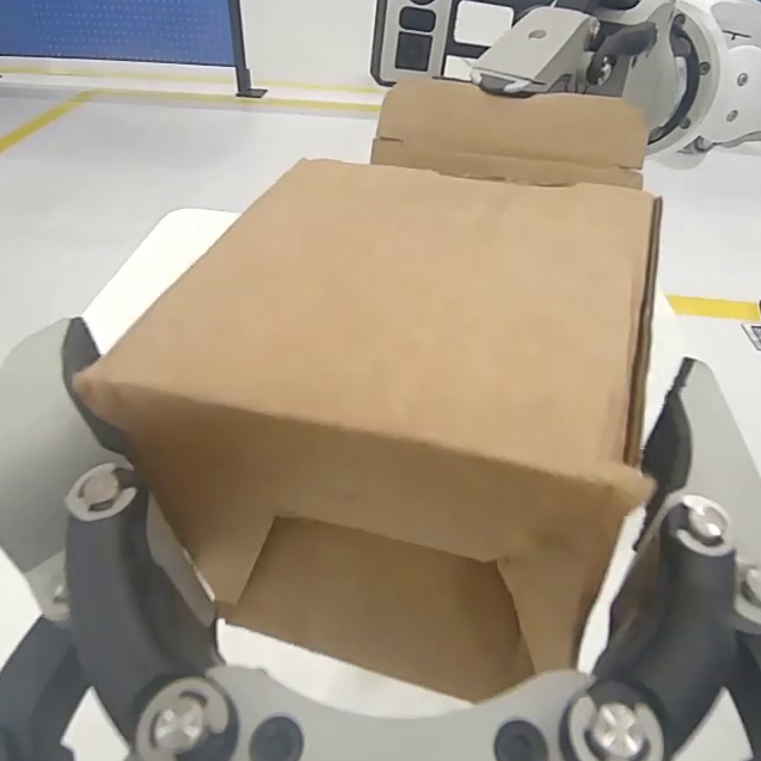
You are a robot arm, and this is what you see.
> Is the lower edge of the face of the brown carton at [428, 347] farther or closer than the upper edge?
closer
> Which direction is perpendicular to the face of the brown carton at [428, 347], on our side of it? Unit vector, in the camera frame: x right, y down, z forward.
x=-0.03, y=-0.67, z=-0.75
